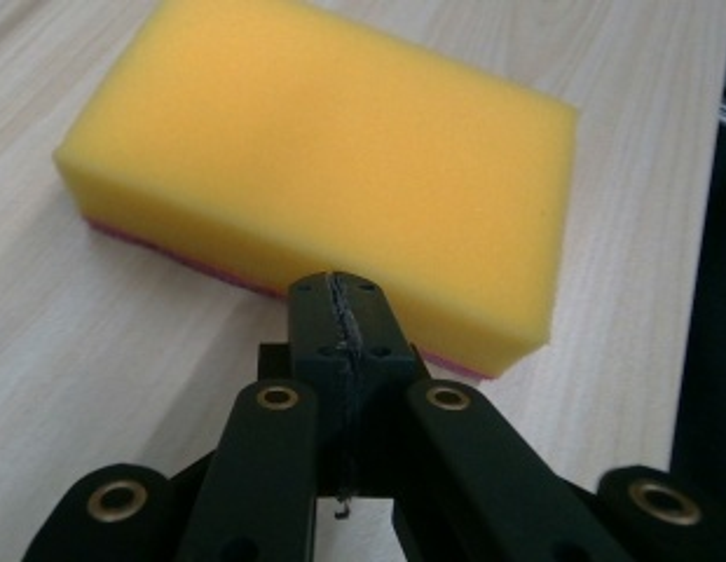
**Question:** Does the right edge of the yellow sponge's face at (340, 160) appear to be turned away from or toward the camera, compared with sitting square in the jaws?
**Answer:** away

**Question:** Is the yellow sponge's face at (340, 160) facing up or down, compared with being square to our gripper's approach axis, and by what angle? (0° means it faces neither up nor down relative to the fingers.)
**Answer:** 39° up

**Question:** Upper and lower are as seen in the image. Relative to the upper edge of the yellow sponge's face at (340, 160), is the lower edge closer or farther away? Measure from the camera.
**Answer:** closer

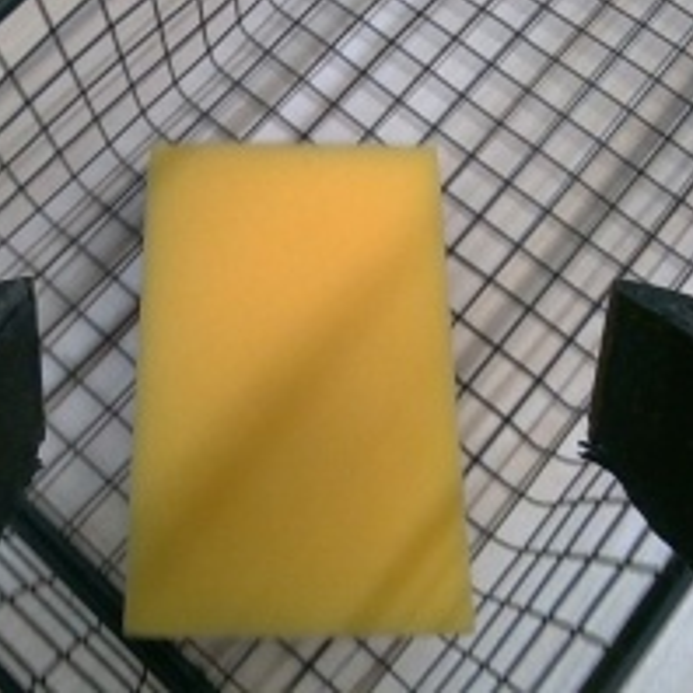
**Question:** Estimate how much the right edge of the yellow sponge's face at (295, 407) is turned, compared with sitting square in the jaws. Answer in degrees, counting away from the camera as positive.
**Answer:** -2

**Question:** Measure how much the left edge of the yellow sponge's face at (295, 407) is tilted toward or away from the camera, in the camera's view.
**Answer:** 2° toward

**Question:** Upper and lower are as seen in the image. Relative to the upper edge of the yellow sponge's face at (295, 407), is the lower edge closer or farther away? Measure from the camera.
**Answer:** closer

